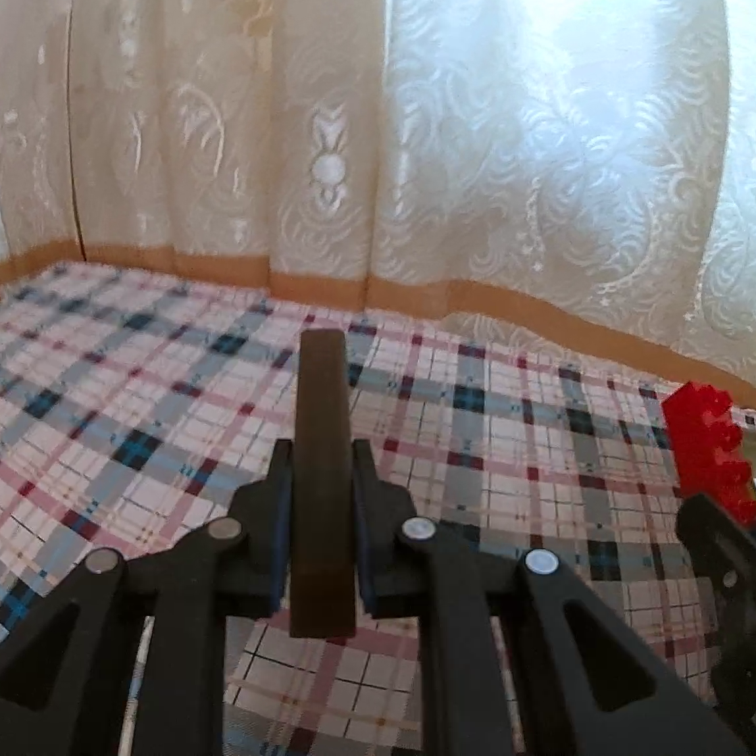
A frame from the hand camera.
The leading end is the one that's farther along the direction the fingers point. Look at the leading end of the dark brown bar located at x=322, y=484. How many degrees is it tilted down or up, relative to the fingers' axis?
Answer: up by 32°
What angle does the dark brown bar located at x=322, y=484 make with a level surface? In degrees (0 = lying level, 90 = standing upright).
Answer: 12°
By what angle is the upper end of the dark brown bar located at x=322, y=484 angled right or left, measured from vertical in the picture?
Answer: 0°
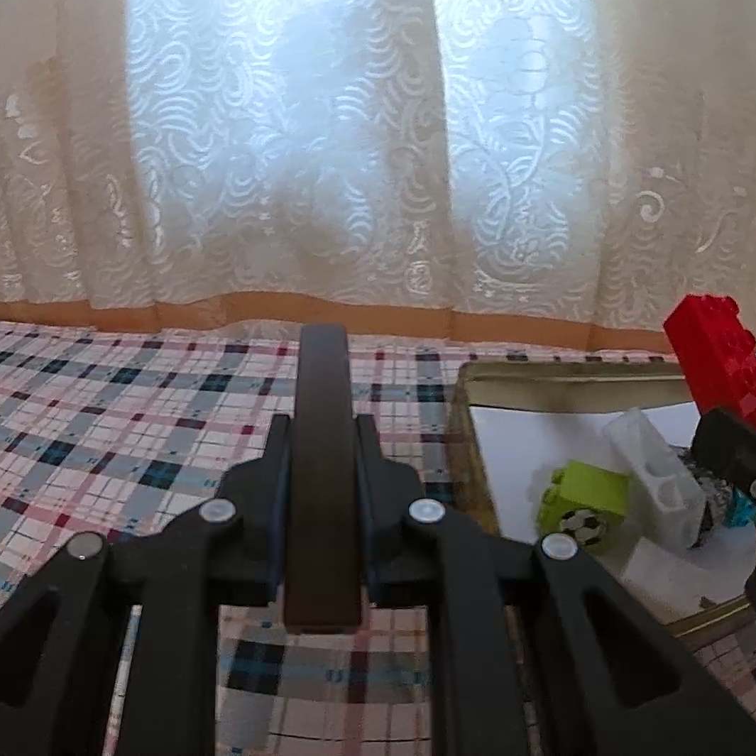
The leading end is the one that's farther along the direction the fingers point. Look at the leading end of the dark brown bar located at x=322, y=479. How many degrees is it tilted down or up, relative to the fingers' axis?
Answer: up by 22°
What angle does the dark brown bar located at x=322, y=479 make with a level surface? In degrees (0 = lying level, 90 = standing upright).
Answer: 12°
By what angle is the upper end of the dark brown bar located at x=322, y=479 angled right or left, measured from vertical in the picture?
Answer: 0°
